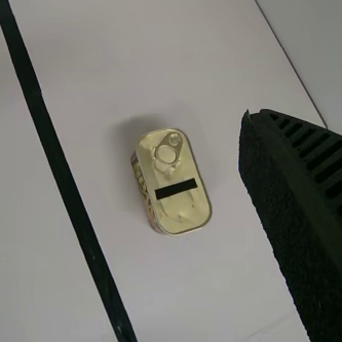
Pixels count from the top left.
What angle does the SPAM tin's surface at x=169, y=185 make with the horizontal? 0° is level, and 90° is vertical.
1 deg
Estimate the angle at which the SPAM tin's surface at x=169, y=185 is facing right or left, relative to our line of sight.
right by 13 deg
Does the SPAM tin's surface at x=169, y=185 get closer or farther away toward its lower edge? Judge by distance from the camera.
closer
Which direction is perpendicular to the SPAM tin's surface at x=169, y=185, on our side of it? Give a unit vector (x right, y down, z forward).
x=0.22, y=-0.18, z=-0.96
